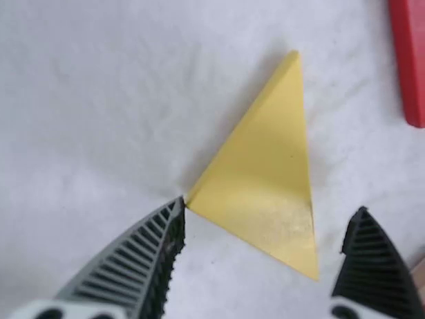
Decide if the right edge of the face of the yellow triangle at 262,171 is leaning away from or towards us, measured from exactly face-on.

Away from us

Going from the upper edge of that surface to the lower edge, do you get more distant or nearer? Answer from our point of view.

More distant

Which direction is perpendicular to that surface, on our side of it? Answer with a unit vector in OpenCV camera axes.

(0.08, 0.29, -0.95)

